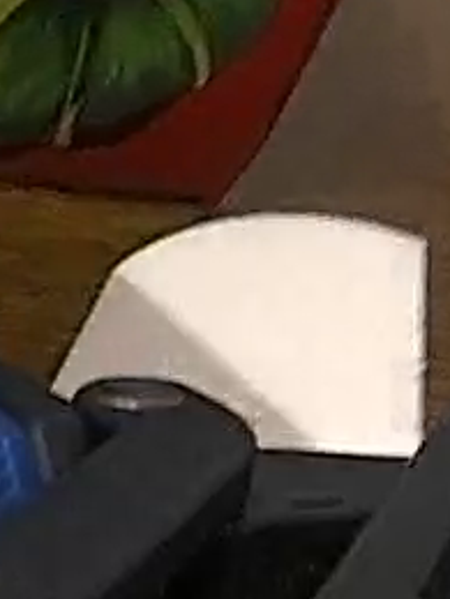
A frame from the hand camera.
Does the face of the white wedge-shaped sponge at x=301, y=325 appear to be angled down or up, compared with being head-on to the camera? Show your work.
Normal (right, down, forward): (0.39, -0.65, -0.65)
Result: up
